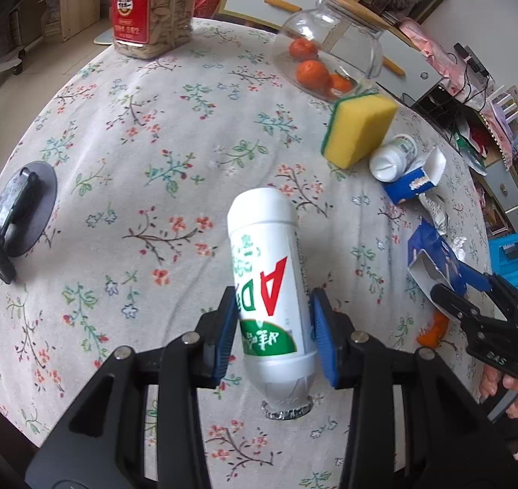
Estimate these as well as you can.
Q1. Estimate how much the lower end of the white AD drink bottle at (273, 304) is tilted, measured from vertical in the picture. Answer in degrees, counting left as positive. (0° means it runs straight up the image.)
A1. -7

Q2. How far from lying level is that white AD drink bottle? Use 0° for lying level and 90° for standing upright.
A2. 3 deg

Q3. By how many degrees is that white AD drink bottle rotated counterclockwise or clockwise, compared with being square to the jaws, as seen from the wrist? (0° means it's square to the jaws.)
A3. 8 deg counterclockwise

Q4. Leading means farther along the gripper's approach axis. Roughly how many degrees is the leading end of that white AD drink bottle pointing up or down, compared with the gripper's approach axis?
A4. 55 deg up

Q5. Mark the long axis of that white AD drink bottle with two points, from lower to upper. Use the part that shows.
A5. (287, 419) and (260, 188)

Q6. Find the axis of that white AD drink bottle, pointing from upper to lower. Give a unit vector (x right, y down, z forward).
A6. [0.10, 0.95, -0.30]

